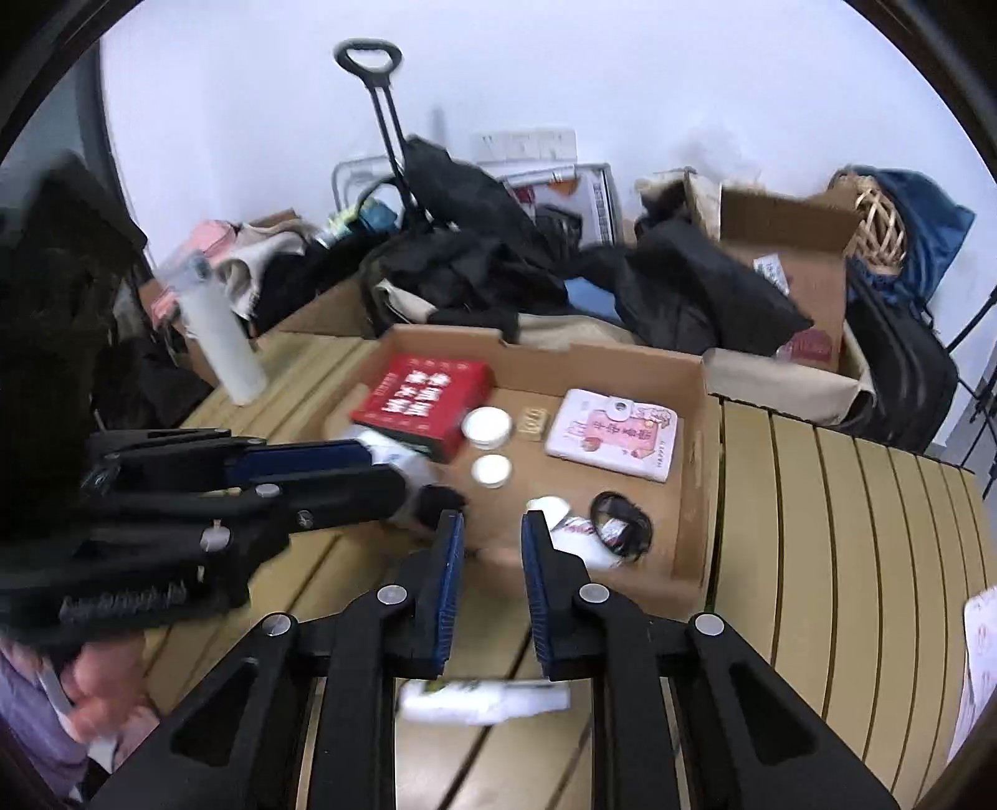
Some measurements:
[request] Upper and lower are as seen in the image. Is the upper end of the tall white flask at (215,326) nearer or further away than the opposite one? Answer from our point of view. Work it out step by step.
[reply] Ends: upper (182,251); lower (255,398)
Axis, lower to upper (right, down, forward): [-0.10, -0.73, -0.67]
Result: Nearer.
